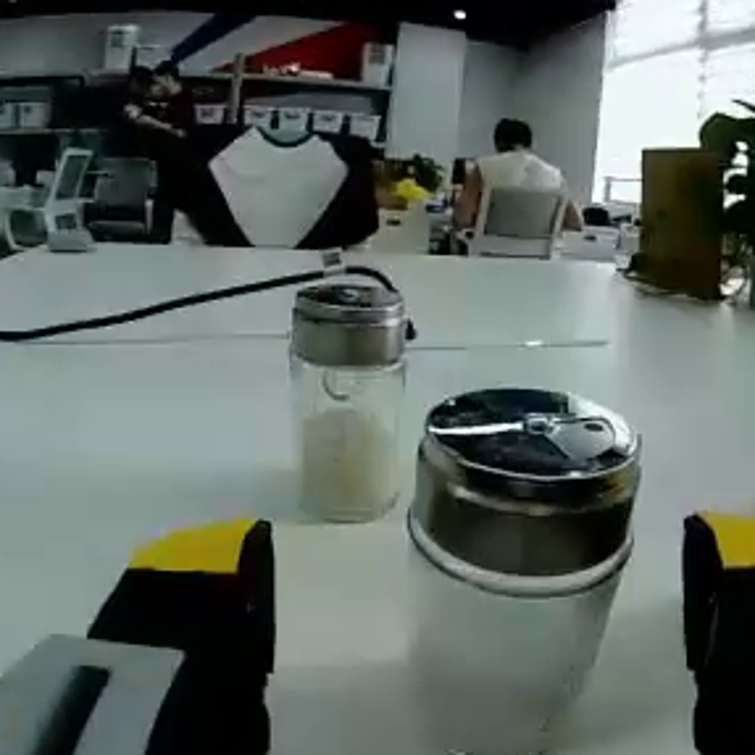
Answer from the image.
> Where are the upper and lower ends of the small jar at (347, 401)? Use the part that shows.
(350, 282) and (349, 519)
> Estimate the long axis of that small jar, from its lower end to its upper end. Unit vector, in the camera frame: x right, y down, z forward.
[0.03, -0.95, -0.31]
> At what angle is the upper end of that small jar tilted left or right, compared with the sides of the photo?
0°
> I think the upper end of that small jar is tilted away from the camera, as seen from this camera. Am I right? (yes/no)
No
